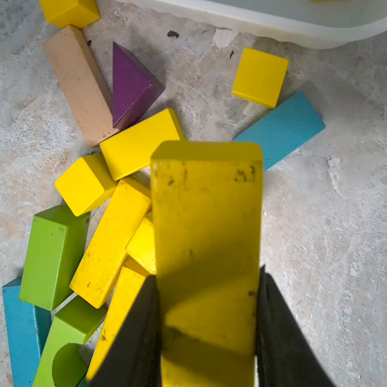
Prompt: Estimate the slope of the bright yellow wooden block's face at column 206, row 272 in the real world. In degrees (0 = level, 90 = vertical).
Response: 13°

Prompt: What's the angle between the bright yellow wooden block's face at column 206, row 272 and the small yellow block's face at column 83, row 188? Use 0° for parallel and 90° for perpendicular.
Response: 7°

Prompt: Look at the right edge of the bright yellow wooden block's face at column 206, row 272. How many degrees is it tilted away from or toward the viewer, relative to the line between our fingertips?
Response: 3° toward

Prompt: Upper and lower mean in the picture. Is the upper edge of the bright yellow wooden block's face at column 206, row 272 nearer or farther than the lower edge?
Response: nearer

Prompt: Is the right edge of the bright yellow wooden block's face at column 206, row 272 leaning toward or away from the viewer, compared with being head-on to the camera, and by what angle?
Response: 3° toward

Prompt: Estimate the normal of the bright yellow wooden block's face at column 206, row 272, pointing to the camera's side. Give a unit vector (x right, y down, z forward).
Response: (-0.09, 0.38, -0.92)

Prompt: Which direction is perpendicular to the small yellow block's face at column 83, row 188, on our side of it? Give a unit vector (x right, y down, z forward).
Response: (-0.12, 0.27, -0.95)

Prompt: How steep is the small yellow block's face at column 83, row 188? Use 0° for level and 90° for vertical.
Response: 6°

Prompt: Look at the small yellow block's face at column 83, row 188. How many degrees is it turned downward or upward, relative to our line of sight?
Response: 16° down

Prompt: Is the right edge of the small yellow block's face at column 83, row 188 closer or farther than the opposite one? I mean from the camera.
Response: closer

